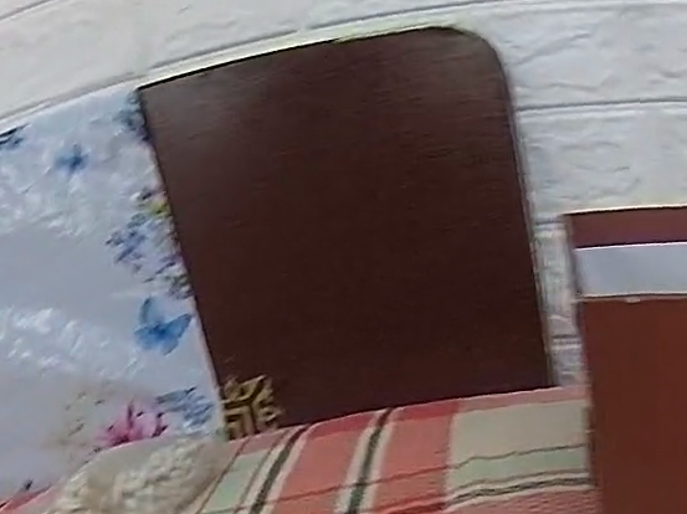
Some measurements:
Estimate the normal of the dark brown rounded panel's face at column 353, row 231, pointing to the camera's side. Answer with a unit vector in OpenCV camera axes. [-0.14, 0.04, -0.99]
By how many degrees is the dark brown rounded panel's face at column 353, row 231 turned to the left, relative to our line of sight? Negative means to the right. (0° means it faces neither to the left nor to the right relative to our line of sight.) 7
